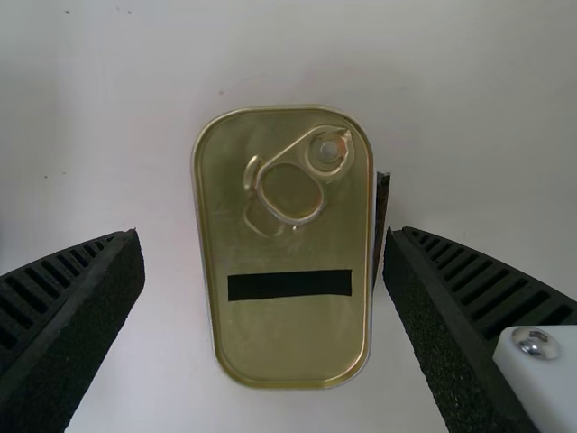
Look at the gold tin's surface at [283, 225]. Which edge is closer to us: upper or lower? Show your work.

Normal (right, down, forward): [0.01, 0.31, -0.95]
Result: Upper

